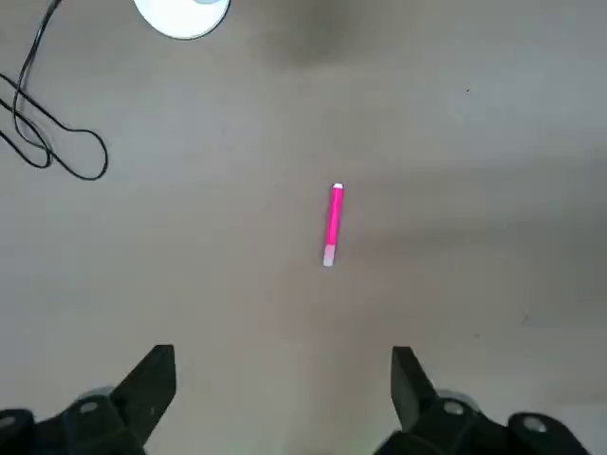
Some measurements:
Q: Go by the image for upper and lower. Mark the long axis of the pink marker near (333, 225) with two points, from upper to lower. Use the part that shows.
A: (339, 183) and (327, 266)
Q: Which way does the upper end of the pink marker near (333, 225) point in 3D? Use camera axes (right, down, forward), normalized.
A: x=0.12, y=-0.98, z=-0.14
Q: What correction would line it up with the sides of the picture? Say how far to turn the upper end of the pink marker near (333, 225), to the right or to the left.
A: Turn it left by 8°.
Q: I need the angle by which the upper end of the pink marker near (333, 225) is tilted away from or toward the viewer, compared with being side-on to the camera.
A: Toward by 7°.
